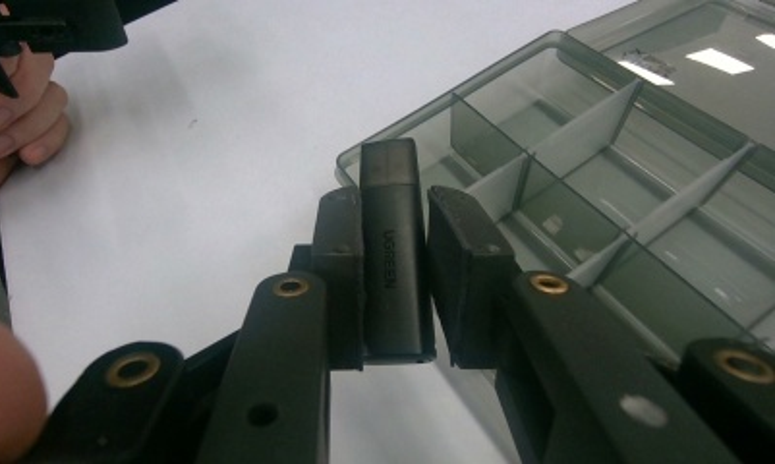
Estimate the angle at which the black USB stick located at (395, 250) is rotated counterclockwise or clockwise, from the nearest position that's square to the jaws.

counterclockwise by 2°

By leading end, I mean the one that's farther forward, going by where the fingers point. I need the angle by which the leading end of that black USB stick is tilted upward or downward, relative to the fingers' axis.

upward by 46°

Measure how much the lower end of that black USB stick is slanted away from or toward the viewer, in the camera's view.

toward the viewer by 25°

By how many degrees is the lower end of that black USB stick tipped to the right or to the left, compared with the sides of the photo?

to the right by 4°

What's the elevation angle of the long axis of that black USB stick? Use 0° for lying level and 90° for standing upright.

4°

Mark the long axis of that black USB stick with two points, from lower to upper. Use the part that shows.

(402, 362) and (388, 140)

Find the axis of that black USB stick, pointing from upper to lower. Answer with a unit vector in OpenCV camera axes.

x=0.05, y=0.90, z=-0.44

